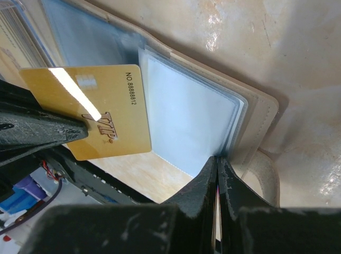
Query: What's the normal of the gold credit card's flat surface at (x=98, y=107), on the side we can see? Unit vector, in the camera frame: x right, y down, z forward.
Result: [0.15, 0.70, -0.70]
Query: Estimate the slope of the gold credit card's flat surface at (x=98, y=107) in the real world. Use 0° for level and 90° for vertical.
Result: 46°
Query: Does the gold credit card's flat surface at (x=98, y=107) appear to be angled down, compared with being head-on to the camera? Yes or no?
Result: Yes
